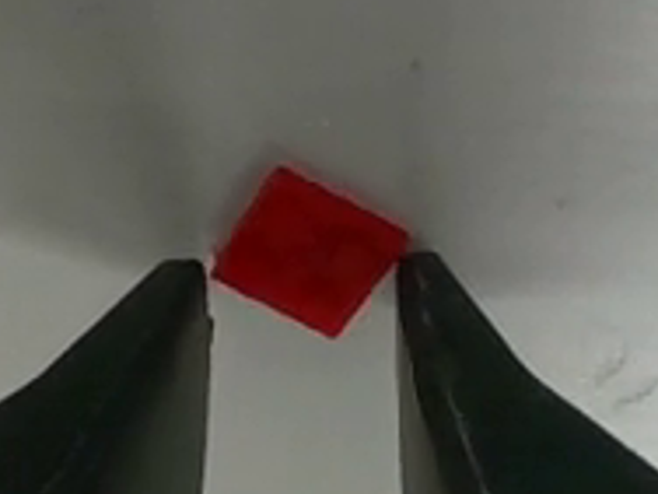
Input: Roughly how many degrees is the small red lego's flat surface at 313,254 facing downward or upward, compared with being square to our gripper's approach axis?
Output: 20 deg up.
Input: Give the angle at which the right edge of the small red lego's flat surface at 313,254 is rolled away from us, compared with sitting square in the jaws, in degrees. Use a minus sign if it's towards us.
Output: -7
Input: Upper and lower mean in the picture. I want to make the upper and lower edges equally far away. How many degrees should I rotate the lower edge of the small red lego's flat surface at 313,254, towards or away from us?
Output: Turn it 36 deg towards us.
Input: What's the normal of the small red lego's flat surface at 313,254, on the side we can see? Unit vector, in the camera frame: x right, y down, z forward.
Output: [-0.14, 0.58, -0.80]
